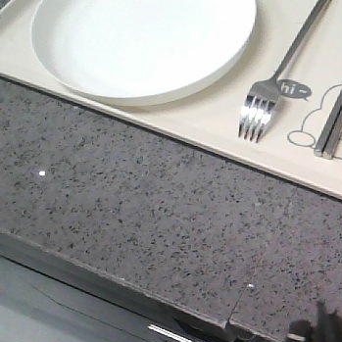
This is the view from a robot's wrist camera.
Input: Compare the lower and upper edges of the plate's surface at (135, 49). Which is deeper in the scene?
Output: upper
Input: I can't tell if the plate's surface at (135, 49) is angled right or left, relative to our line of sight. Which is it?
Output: left
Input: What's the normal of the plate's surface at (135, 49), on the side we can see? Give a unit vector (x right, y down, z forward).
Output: x=-0.25, y=-0.56, z=-0.79
